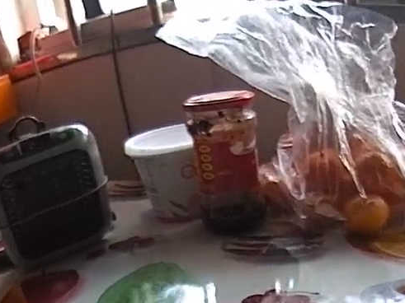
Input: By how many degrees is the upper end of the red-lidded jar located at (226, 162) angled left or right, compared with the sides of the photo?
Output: 9 degrees left
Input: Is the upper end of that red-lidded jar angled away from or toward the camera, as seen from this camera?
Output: Toward
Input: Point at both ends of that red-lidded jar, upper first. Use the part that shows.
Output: (216, 91) and (237, 233)
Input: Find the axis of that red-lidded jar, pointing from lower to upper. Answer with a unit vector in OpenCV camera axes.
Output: [-0.17, -0.96, -0.23]
